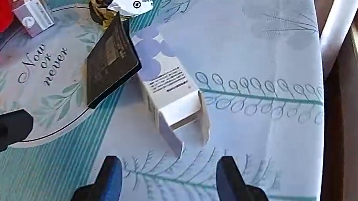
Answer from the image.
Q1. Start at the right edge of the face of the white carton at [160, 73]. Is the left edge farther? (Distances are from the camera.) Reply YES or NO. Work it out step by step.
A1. Normal (right, down, forward): (-0.07, -0.50, -0.86)
Result: YES

